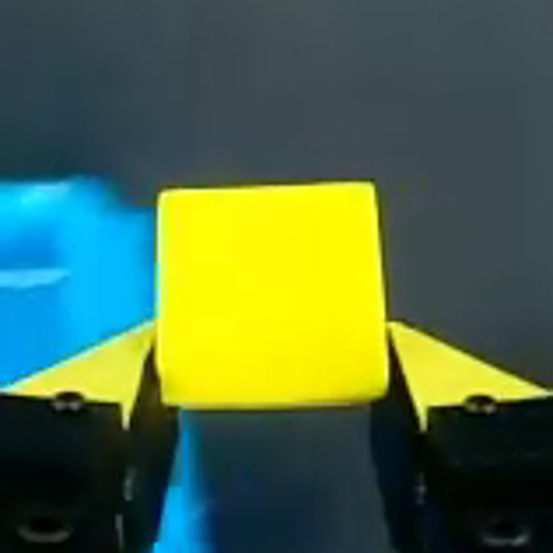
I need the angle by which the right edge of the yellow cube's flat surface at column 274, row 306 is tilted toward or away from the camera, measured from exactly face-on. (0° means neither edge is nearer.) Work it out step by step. Normal (right, down, forward): x=0.02, y=-0.01, z=-1.00
Result: Away from the camera by 1 degree.
